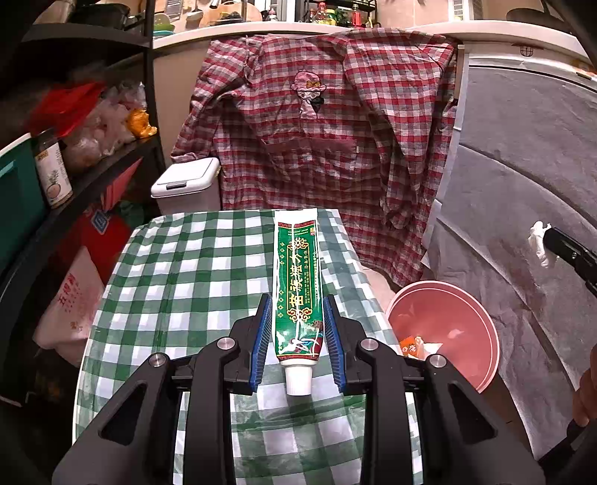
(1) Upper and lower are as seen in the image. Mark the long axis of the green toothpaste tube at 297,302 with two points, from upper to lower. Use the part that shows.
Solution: 296,208 and 299,395
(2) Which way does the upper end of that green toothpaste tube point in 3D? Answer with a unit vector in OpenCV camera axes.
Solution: (-0.02, -0.86, 0.52)
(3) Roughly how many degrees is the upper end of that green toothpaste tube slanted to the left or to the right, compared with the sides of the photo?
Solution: left by 1 degree
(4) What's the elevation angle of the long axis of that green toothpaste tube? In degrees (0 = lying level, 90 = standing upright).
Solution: 19 degrees
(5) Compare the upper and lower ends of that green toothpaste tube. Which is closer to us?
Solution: lower
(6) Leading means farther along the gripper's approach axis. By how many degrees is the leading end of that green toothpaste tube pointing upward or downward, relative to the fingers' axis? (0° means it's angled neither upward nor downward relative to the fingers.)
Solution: up by 44 degrees
